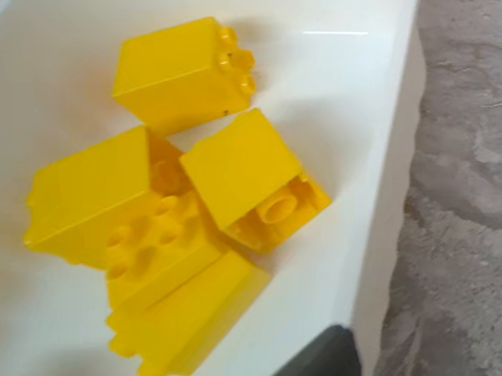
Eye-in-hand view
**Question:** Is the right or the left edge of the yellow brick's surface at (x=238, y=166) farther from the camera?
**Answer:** Left.

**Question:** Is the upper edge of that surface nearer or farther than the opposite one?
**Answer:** Farther.

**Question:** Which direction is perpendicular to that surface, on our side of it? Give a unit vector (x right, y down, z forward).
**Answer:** [-0.47, -0.38, -0.80]

